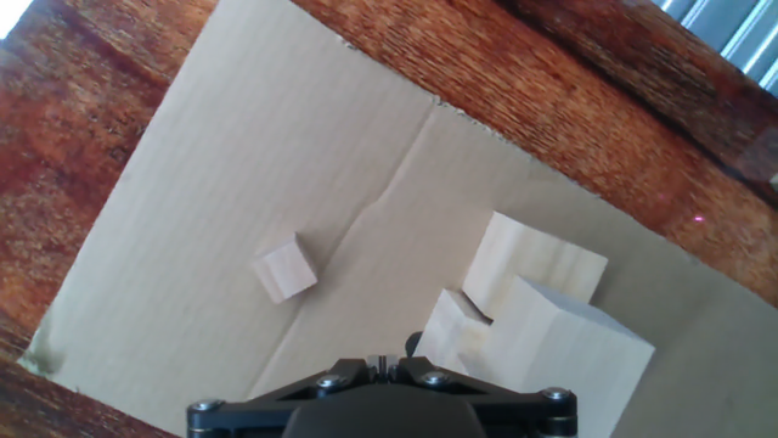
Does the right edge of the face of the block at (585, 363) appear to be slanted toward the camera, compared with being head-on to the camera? no
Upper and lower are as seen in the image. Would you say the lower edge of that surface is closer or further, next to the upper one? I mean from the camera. further
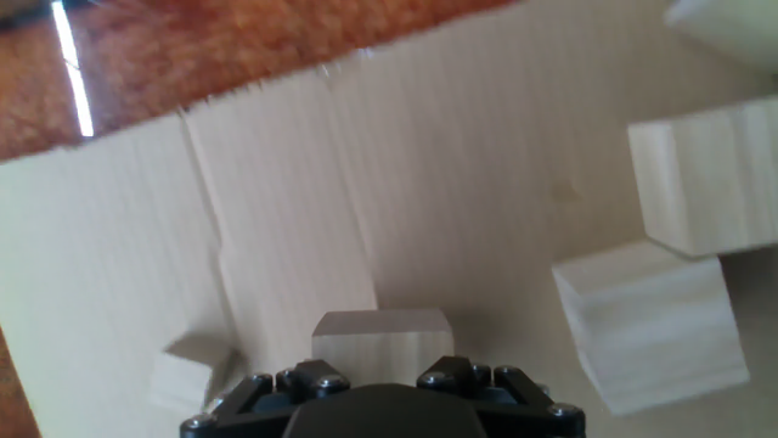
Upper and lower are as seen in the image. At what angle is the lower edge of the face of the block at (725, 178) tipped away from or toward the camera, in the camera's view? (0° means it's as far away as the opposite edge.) 4° away
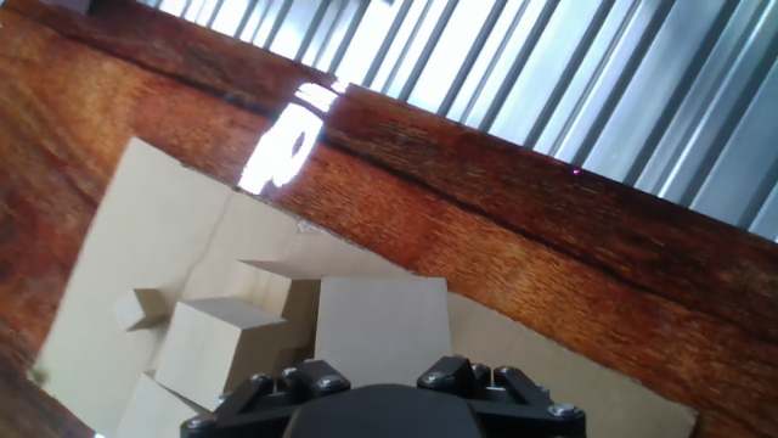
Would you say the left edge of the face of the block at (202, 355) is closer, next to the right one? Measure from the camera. no
